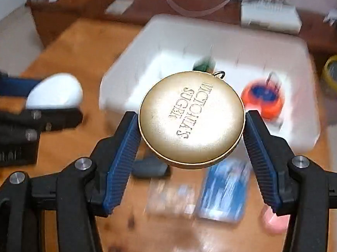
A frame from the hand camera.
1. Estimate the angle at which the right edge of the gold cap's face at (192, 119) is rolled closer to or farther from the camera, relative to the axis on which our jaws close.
1 degree farther from the camera
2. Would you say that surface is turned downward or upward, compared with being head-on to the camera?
Upward
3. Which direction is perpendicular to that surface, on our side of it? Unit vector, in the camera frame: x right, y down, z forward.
(-0.07, -0.32, -0.94)
